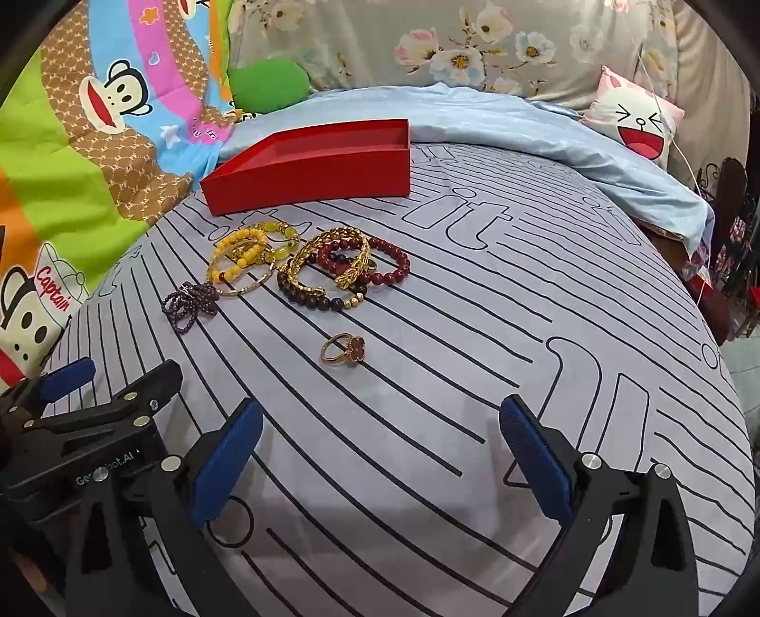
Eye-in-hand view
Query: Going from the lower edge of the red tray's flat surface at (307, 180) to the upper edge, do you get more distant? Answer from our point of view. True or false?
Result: false
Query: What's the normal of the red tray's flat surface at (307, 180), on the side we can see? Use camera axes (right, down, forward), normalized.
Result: (-0.05, 0.73, -0.68)
